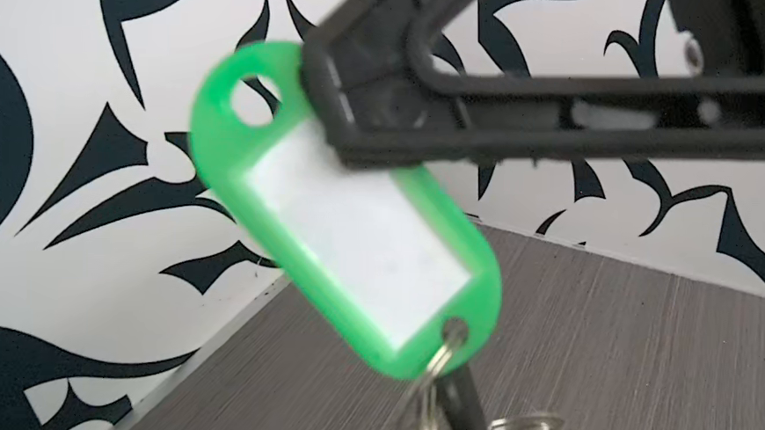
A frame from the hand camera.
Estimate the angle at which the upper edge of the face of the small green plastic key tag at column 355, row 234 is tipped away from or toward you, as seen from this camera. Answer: toward me by 10 degrees
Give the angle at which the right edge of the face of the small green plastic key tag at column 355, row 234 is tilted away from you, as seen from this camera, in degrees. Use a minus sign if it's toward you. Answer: -4
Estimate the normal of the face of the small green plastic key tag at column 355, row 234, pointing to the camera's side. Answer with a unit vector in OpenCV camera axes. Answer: x=-0.02, y=0.15, z=-0.99
